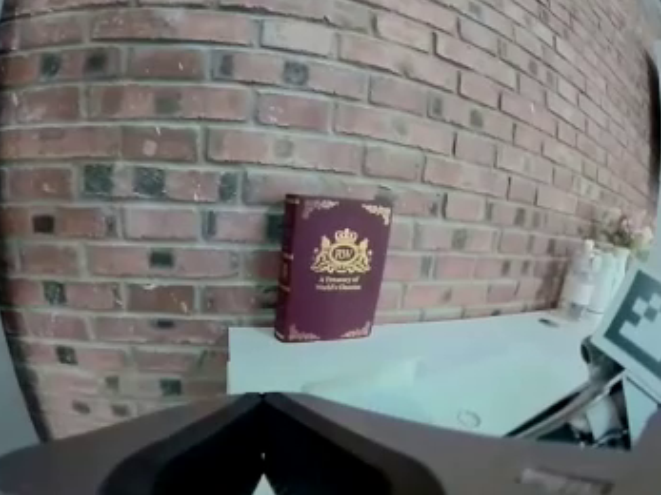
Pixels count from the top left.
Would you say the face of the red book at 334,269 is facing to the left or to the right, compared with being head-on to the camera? To the right
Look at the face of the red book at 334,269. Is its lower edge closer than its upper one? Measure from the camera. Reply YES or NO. NO
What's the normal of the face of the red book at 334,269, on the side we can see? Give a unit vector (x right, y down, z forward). [0.42, 0.21, -0.88]
